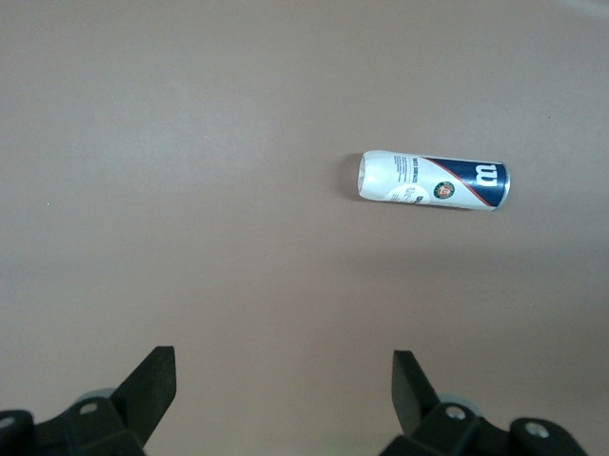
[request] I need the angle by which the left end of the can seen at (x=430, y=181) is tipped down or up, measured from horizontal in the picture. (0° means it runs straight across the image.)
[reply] up by 6°
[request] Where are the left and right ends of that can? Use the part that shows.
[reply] (x=358, y=173) and (x=508, y=190)
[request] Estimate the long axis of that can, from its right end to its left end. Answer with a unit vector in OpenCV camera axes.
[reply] x=-0.99, y=-0.11, z=0.01
